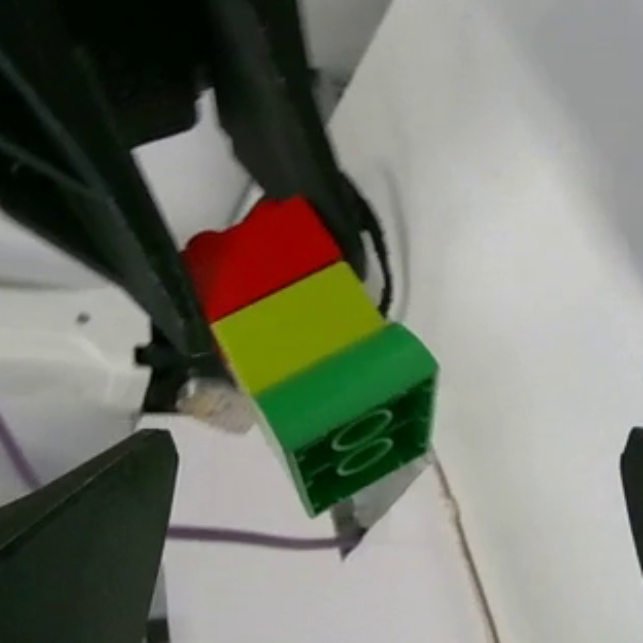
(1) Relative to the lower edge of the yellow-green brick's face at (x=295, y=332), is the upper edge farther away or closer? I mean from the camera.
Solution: Farther away
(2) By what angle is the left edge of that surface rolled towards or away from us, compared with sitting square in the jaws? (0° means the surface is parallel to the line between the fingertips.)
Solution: 0°
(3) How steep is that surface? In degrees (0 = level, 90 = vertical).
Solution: 58°
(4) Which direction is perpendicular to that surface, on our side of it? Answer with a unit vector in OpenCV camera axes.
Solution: x=-0.09, y=-0.49, z=-0.87
